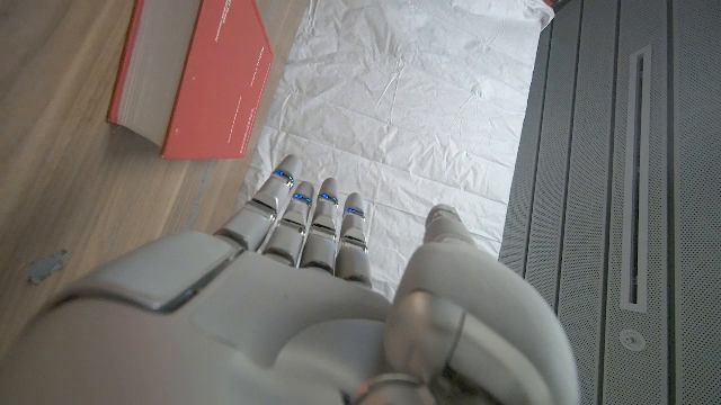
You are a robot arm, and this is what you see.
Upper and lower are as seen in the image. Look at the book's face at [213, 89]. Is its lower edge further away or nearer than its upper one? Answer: further away
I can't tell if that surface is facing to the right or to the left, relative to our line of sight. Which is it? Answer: to the right
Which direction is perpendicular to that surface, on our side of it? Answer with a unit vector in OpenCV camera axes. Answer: (0.91, 0.33, 0.24)
